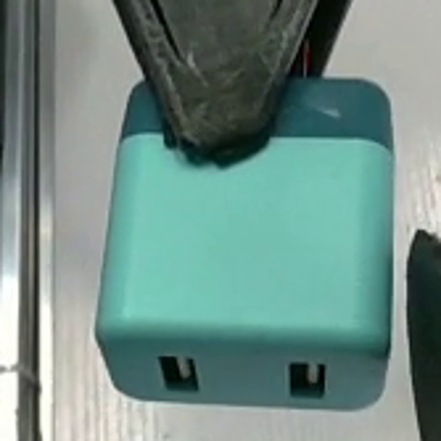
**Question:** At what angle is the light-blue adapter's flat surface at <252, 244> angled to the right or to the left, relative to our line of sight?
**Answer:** Left by 3 degrees.

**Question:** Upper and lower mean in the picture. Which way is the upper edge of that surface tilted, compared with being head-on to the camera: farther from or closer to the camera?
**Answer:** Farther.

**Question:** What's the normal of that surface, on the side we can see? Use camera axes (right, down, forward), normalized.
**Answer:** (-0.07, -0.44, -0.89)

